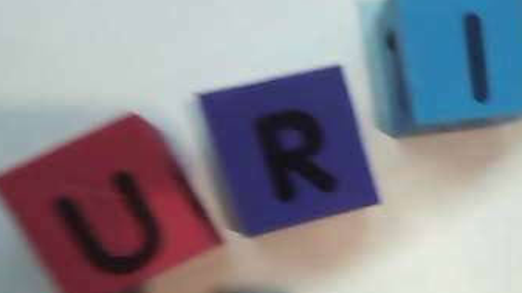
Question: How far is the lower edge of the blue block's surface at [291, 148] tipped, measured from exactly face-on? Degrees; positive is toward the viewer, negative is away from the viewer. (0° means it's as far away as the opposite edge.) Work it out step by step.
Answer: Normal (right, down, forward): [-0.04, -0.08, -1.00]
Result: 4

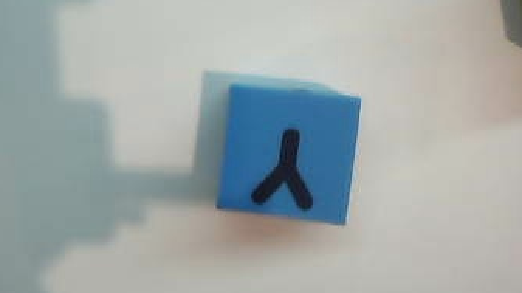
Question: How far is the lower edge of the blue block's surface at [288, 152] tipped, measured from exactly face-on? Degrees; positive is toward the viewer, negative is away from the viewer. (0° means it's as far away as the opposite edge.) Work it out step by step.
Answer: Normal (right, down, forward): [0.03, 0.13, -0.99]
Result: -8

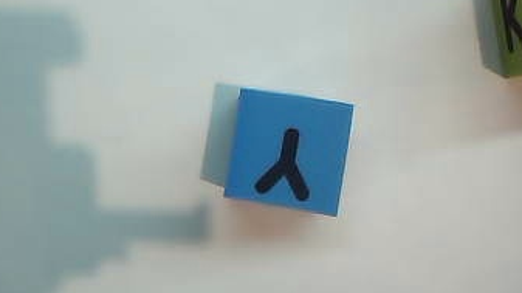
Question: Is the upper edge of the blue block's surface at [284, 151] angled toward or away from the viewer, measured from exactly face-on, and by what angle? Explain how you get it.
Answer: Normal (right, down, forward): [0.04, 0.02, -1.00]
Result: 2° toward.

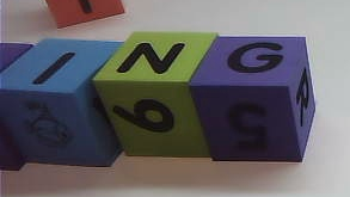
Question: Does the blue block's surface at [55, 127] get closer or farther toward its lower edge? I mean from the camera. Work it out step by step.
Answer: Normal (right, down, forward): [-0.35, 0.59, -0.72]
Result: Farther.

